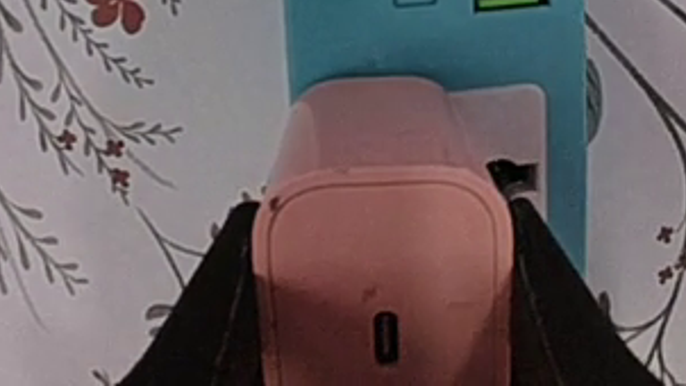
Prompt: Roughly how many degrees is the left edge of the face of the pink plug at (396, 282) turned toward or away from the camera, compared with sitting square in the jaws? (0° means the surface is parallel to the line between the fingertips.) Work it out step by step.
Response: Normal (right, down, forward): [0.00, 0.35, -0.94]
Line between the fingertips: [1.00, -0.01, -0.05]
Result: 3 degrees toward

